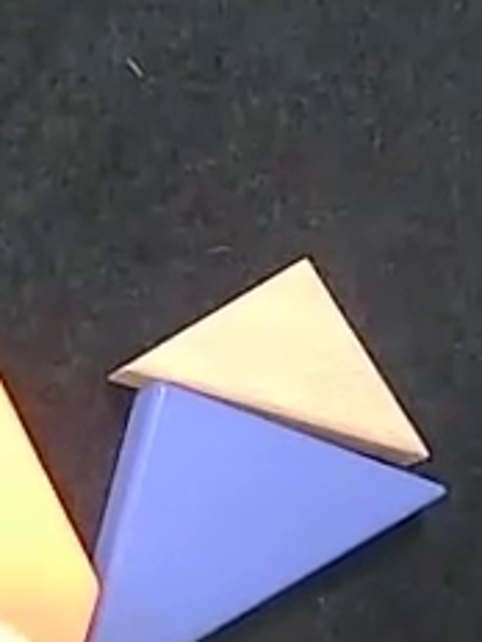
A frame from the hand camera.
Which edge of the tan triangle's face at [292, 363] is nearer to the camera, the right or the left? Left
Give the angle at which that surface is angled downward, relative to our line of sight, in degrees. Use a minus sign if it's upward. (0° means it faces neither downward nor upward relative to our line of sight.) -13
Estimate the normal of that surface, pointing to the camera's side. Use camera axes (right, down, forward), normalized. (0.41, -0.23, -0.88)
